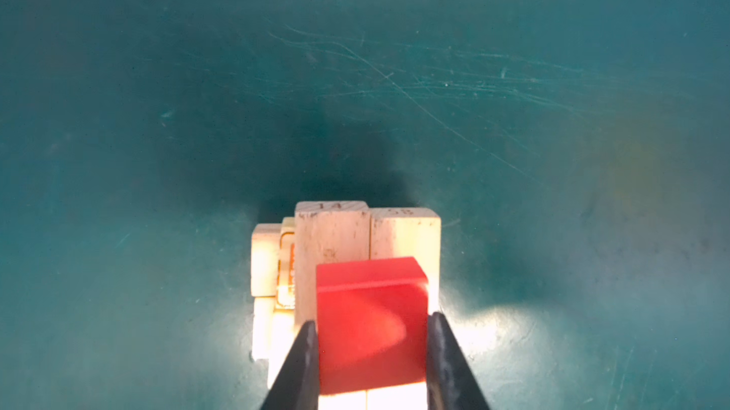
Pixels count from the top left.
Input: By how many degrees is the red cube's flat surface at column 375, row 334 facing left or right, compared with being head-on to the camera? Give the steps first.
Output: Normal (right, down, forward): (0.11, 0.20, -0.97)
Result: 9 deg right
